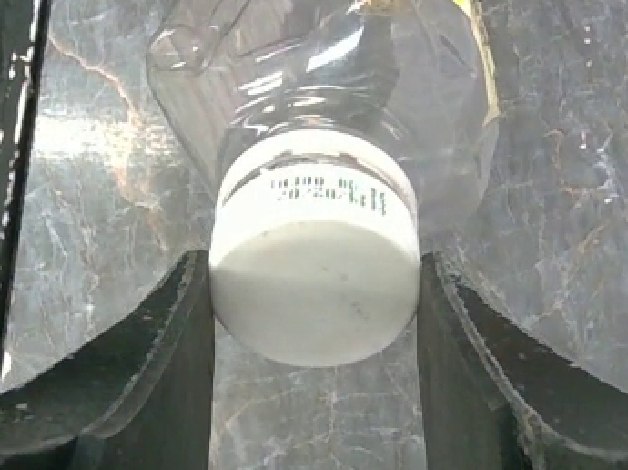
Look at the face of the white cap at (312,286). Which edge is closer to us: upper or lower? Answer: The upper edge
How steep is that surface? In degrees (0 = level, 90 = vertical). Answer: 40°
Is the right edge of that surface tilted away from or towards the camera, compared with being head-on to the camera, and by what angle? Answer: 0°
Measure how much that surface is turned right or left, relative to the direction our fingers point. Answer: Right by 1°
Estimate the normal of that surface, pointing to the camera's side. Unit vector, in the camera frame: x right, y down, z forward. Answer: (0.00, 0.53, -0.85)
